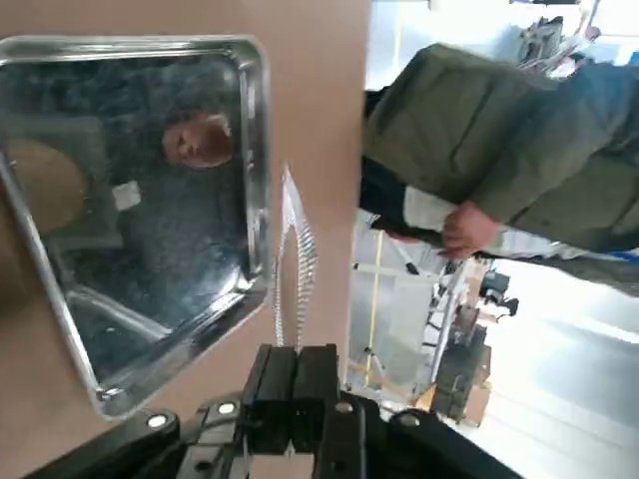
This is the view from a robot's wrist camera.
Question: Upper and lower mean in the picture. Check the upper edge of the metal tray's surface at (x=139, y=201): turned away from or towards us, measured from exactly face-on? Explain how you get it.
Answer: Normal (right, down, forward): [0.84, 0.28, -0.45]
Result: towards

